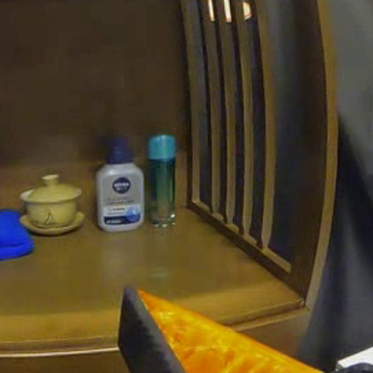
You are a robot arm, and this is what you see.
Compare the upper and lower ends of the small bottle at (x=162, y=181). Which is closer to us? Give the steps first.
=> Ends: upper (x=160, y=134); lower (x=162, y=227)
Axis, lower to upper (right, down, forward): x=0.00, y=-0.95, z=-0.31
Result: the upper end
